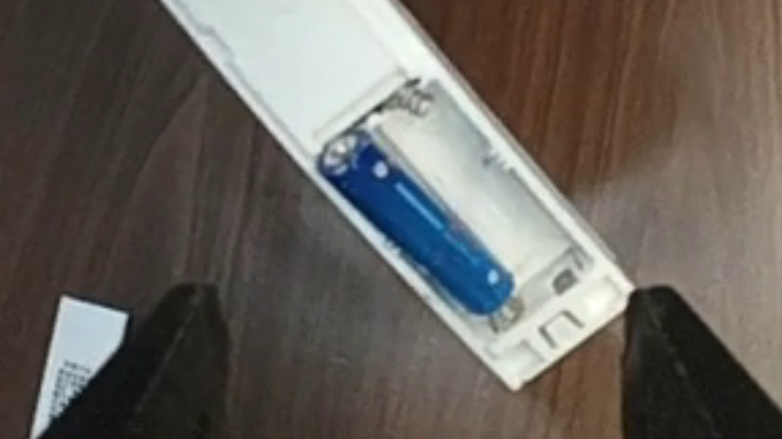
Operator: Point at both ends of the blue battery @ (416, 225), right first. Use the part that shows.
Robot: (502, 307) and (333, 141)
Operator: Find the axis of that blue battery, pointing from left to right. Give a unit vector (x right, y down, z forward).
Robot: (0.67, 0.68, 0.30)
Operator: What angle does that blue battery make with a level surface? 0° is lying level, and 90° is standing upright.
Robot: 34°
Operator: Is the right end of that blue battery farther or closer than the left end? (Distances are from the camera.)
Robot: farther
